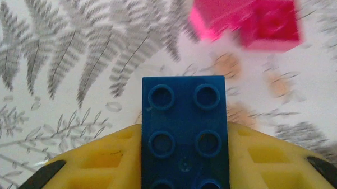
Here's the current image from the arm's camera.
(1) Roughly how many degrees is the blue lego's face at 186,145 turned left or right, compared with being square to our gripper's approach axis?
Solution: 2° right
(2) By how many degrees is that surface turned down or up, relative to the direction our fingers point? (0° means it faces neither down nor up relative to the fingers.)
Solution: 36° up
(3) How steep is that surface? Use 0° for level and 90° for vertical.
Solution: 8°
